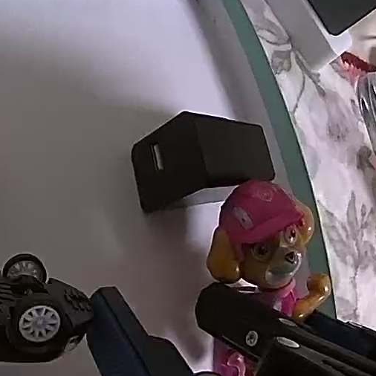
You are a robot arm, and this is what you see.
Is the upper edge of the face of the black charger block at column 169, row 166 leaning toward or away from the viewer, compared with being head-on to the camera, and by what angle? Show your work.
Normal (right, down, forward): [-0.70, 0.06, -0.71]
Result: toward by 3°

